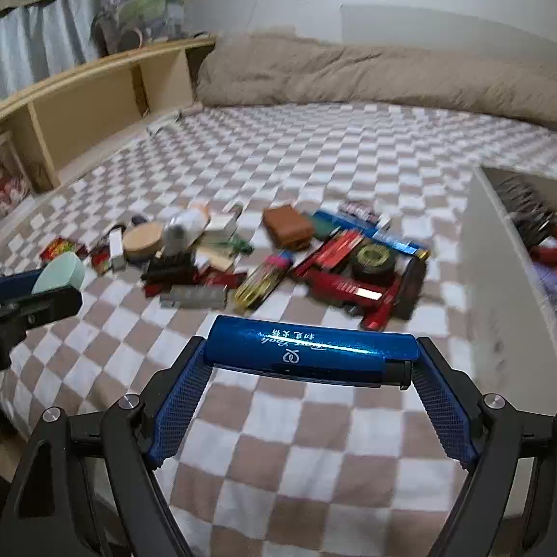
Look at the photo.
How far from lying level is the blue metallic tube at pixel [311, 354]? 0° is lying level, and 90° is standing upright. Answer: 7°
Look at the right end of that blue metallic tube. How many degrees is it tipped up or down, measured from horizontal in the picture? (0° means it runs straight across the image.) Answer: 6° down
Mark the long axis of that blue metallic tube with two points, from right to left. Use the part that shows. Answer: [419, 361] and [205, 339]
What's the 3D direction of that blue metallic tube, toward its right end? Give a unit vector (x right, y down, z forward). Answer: x=0.98, y=0.10, z=-0.15
